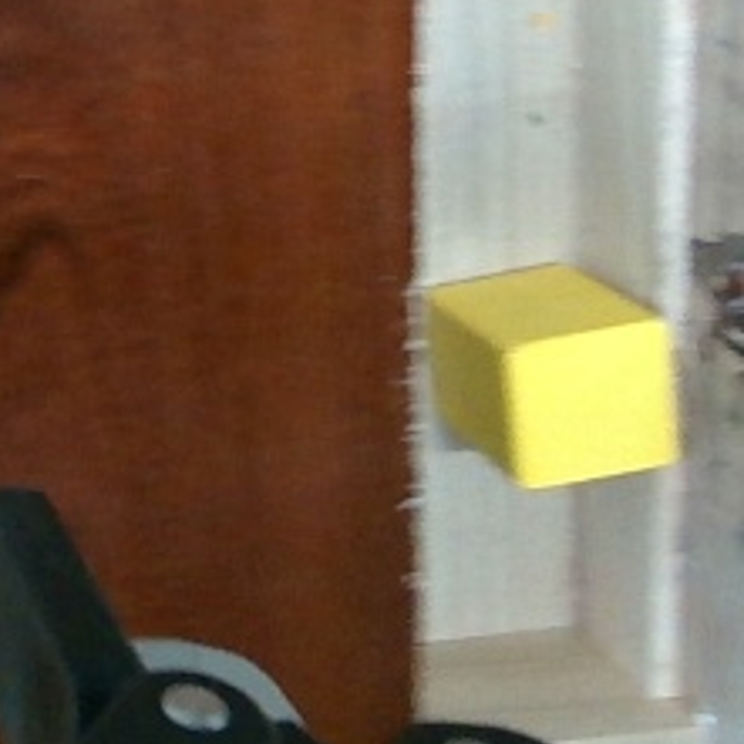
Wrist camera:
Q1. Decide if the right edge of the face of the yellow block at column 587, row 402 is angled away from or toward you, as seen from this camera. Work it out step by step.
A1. Normal (right, down, forward): [0.44, 0.36, -0.82]
Result: away

